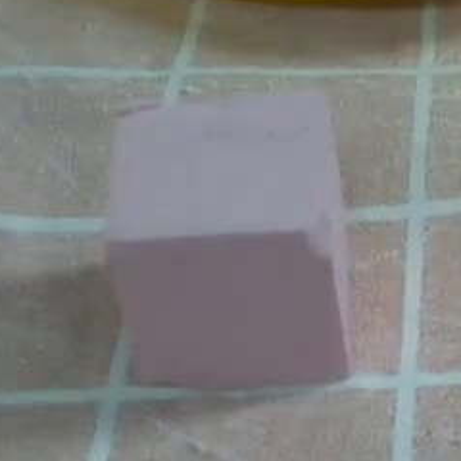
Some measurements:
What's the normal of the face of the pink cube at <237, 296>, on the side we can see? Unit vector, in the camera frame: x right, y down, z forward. x=-0.09, y=0.67, z=-0.73
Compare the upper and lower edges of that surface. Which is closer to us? The upper edge
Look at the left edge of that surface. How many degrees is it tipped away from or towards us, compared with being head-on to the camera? Away from us by 7°
